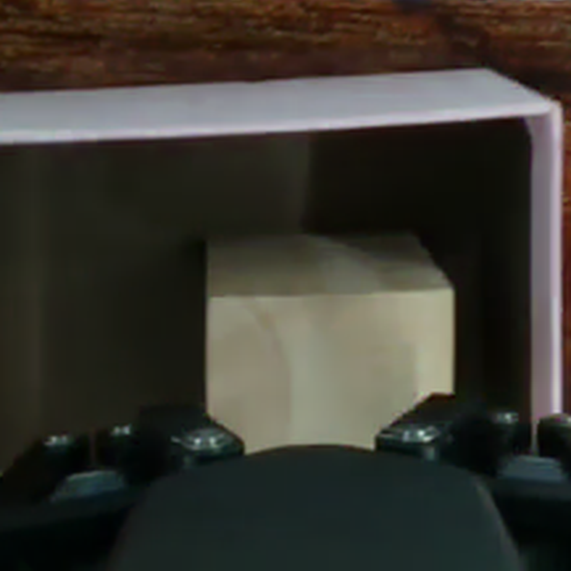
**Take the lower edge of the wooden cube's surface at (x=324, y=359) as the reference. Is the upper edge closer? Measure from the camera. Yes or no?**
yes

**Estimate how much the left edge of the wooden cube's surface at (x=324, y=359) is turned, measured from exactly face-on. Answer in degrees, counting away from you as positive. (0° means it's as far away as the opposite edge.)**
-5

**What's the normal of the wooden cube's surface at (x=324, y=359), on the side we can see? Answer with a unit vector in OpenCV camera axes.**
x=0.06, y=0.27, z=-0.96

